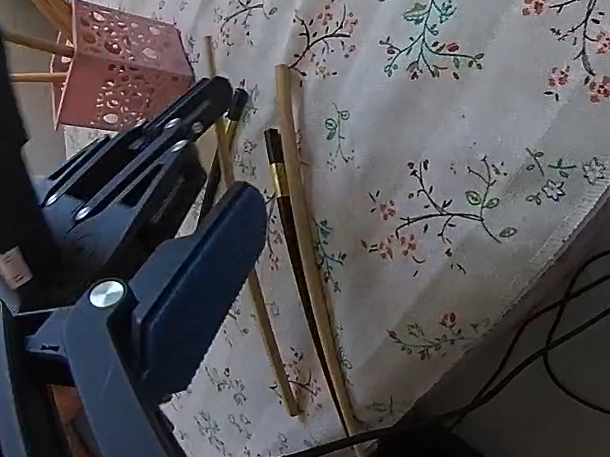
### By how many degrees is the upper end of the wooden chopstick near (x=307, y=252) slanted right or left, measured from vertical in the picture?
11 degrees left

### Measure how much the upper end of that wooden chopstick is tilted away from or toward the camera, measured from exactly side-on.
0 degrees

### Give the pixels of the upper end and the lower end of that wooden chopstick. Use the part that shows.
(x=280, y=63) and (x=353, y=434)

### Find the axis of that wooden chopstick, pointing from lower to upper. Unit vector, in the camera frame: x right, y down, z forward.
(-0.15, -0.99, 0.04)

